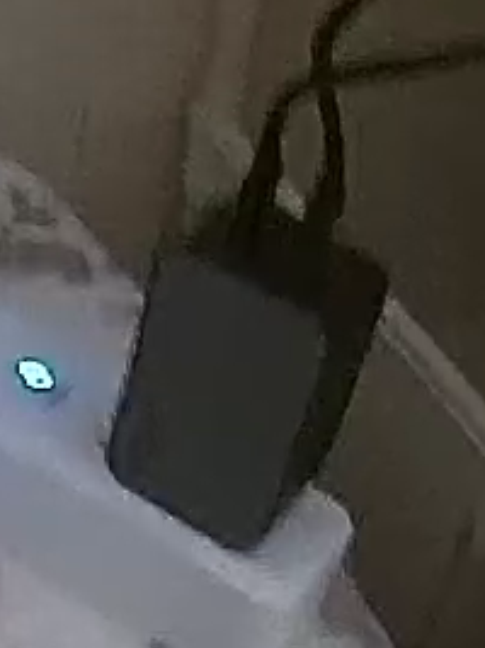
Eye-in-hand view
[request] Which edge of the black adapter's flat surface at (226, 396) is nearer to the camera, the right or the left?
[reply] Right.
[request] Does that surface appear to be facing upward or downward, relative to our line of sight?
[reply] Down.
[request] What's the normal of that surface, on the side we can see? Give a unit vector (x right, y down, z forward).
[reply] [-0.38, 0.41, -0.83]
